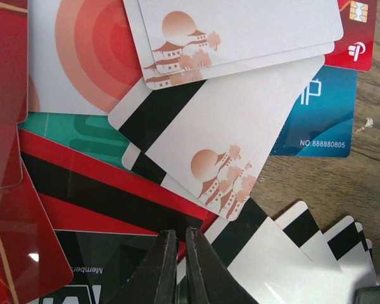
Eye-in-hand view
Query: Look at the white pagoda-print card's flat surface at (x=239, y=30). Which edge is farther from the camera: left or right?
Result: the right edge
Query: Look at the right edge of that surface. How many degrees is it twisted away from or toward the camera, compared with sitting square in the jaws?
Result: away from the camera by 16 degrees
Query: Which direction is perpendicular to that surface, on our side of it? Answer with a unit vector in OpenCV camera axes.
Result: [0.30, 0.05, -0.95]
